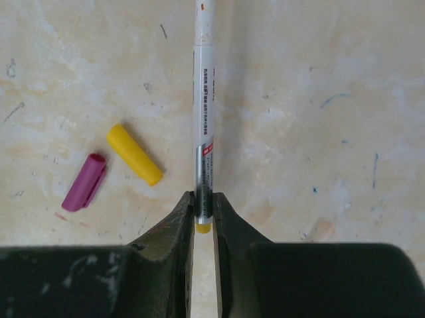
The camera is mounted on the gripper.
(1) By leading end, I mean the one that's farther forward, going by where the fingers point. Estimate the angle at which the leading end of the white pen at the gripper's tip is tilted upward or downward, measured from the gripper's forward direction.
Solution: up by 60°
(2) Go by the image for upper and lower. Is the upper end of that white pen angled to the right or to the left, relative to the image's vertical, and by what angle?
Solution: 0°
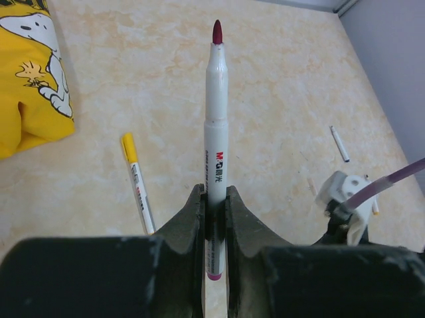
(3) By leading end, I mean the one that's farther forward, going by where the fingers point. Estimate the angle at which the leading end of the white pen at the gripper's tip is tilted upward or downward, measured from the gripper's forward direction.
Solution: up by 70°
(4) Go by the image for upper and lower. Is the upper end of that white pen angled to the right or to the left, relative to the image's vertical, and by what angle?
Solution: 0°
